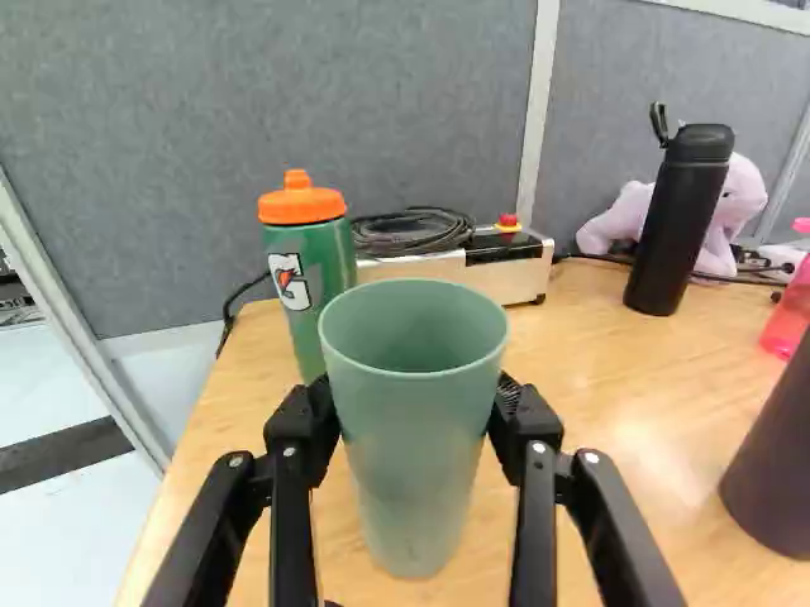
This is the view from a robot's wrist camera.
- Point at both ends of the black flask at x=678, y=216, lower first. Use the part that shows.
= x=647, y=313 and x=712, y=98
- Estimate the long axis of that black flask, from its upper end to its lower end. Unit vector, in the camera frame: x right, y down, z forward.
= (0.07, 0.91, 0.42)
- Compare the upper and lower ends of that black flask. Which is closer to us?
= upper
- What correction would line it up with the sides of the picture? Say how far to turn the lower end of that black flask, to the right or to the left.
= turn it 17° right
